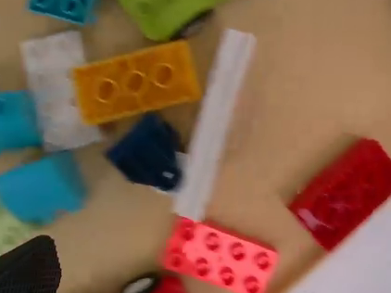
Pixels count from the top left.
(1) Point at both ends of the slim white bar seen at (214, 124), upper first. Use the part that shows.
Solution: (239, 30) and (188, 218)
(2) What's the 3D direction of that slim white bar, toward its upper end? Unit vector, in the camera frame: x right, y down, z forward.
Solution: x=0.26, y=-0.96, z=-0.12
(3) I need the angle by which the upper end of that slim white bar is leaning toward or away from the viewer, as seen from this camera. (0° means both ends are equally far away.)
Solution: 3° toward.
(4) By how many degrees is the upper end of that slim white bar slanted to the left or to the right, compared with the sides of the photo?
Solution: 15° right.
